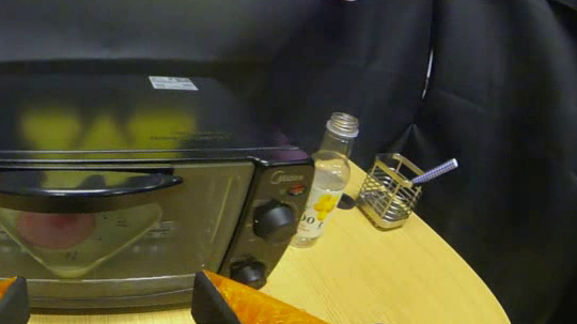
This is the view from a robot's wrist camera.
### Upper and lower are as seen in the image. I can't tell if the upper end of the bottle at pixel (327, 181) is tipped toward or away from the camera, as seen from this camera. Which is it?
toward

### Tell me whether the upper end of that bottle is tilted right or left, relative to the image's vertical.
right

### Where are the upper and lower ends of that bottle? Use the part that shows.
(345, 113) and (302, 248)

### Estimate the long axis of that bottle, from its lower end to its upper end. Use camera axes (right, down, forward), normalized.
[0.22, -0.95, -0.22]

